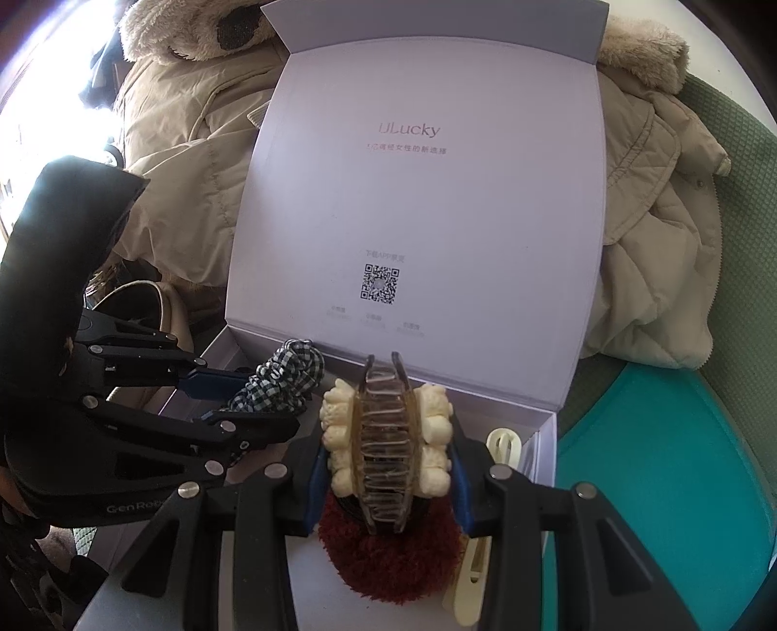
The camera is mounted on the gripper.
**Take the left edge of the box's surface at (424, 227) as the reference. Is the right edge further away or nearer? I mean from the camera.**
nearer

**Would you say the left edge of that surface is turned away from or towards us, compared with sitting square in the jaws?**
away

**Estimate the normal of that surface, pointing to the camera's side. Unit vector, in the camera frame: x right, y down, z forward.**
[-0.28, 0.09, -0.96]

